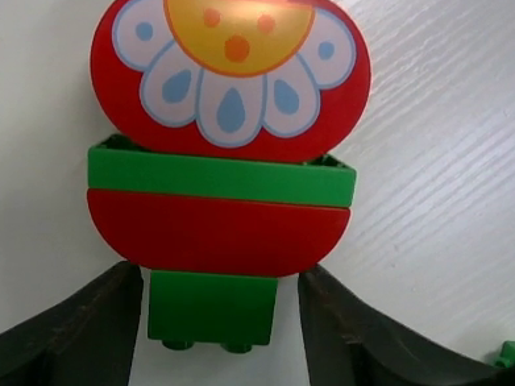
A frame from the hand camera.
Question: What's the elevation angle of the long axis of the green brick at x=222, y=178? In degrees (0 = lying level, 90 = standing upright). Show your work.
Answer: Ends: left x=87, y=164; right x=353, y=192
Axis, right to left (right, down, forward): x=-0.99, y=-0.10, z=-0.09
Up: x=0.10, y=0.21, z=-0.97
Result: 2 degrees.

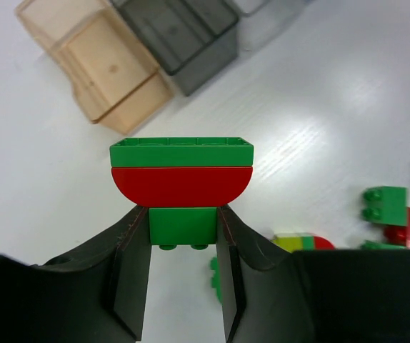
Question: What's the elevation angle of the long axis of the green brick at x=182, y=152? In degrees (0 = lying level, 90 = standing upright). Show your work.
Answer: Ends: right x=253, y=150; left x=110, y=155
Axis, left to right (right, down, forward): x=0.99, y=-0.03, z=0.10
Up: x=-0.16, y=-0.12, z=-0.98
Result: 14 degrees.

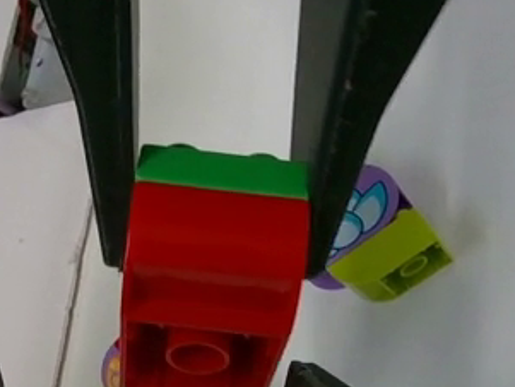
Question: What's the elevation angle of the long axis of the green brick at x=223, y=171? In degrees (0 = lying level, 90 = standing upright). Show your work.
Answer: Ends: left x=138, y=160; right x=309, y=182
Axis, right to left (right, down, forward): x=-0.99, y=-0.14, z=-0.07
Up: x=-0.45, y=-0.40, z=-0.80
Result: 34 degrees.

